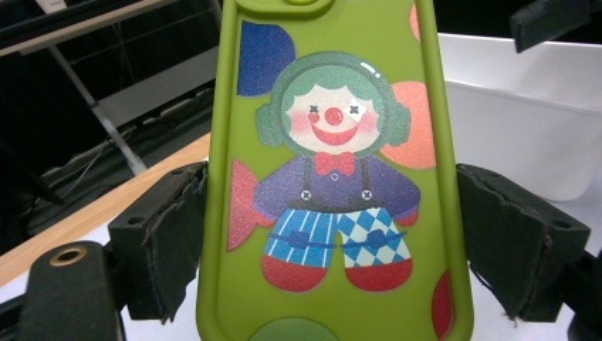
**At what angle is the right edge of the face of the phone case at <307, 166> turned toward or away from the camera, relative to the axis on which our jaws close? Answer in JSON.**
{"direction": "none", "degrees": 0}

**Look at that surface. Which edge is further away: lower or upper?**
the upper edge

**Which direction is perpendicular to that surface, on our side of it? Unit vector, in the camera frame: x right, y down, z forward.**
(0.00, -0.25, -0.97)

